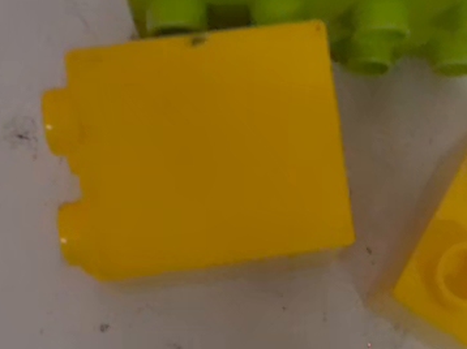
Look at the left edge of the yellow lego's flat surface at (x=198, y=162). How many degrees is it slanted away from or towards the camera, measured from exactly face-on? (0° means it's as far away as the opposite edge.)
2 deg away from the camera
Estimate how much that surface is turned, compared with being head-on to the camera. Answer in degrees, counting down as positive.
-11
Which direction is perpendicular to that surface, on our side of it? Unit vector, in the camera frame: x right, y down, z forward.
x=0.00, y=-0.18, z=-0.98
